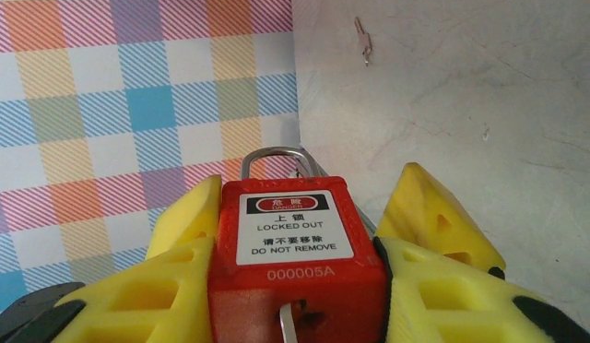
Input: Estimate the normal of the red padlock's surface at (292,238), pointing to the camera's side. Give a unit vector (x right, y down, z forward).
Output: [-0.01, -0.87, -0.48]
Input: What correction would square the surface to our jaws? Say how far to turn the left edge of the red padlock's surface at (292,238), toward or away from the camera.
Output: 0°.
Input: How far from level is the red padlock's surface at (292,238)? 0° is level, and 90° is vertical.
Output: 89°.
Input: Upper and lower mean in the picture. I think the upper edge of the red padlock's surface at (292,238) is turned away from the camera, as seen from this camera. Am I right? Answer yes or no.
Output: Yes.
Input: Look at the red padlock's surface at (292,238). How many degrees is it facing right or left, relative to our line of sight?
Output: Left by 1°.
